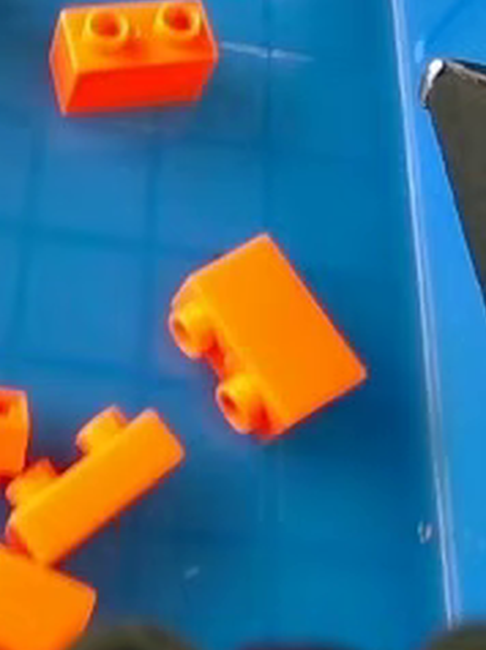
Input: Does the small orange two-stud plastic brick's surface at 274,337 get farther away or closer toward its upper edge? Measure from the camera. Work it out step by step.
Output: Normal (right, down, forward): (0.27, -0.33, -0.91)
Result: farther away
